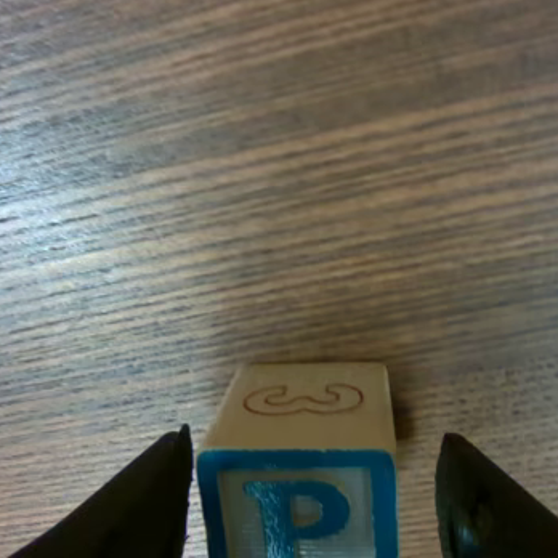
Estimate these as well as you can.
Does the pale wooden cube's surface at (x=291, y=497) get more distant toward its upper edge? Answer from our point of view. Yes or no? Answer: No.
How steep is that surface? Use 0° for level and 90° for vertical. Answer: 3 deg.
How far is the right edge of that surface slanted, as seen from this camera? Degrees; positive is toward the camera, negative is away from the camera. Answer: 5
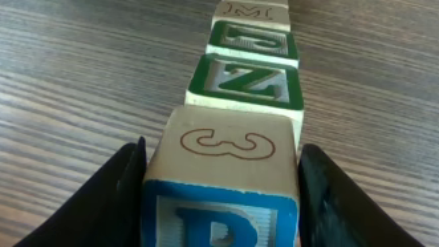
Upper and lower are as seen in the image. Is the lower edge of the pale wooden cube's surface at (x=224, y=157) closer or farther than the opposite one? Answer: Closer.
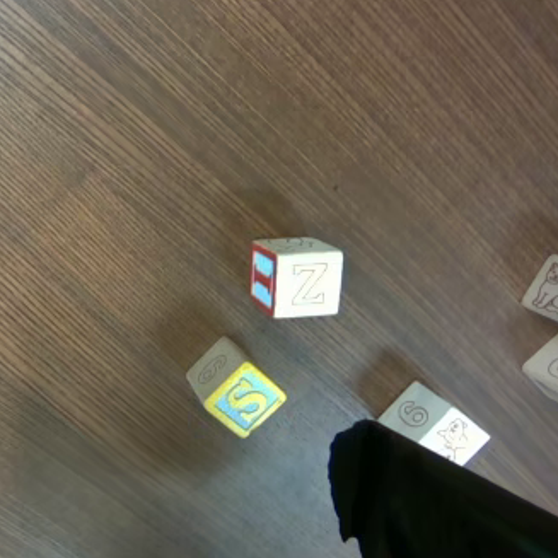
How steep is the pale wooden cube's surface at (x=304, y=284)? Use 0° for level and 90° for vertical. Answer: 2 deg.
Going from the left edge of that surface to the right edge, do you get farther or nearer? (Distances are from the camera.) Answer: Farther.
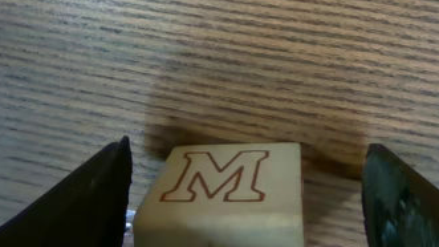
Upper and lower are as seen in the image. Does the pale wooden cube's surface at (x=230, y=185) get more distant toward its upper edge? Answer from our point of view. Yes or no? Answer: Yes.
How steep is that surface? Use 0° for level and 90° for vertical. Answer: 89 deg.
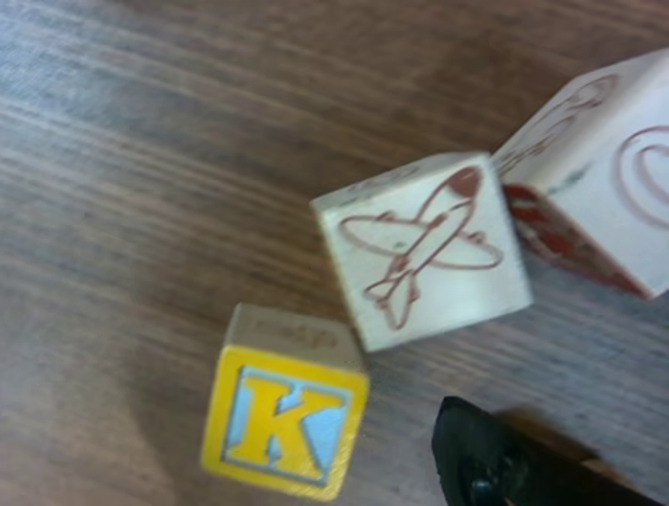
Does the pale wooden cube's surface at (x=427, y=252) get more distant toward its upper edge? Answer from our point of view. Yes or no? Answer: No.
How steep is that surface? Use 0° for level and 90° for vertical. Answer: 2 deg.
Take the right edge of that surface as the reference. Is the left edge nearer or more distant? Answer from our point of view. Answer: Nearer.
